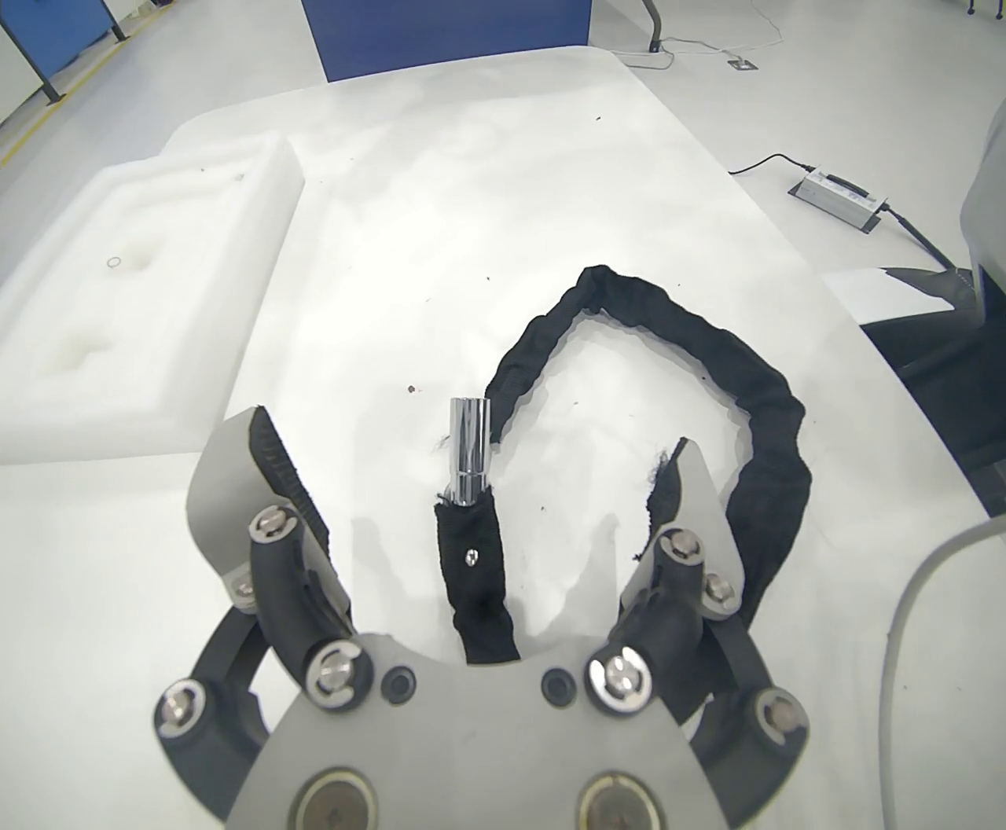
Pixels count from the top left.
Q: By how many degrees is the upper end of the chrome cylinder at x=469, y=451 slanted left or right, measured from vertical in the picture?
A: Right by 2°
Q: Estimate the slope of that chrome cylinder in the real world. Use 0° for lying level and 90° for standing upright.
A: 27°
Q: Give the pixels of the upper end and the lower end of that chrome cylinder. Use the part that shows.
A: x=471, y=398 and x=467, y=506
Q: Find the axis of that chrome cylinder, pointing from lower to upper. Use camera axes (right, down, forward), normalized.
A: x=0.03, y=-1.00, z=0.04
